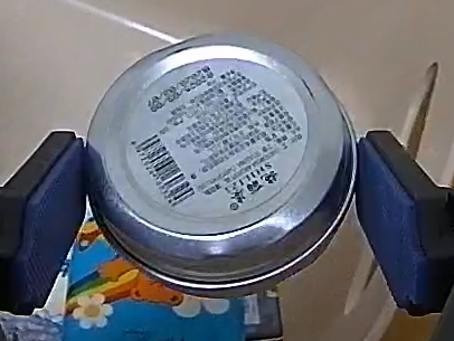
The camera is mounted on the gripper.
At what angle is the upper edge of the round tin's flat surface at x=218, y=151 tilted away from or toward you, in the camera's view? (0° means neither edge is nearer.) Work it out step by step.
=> Normal (right, down, forward): x=-0.10, y=-0.45, z=-0.89
Result: Away by 28°.
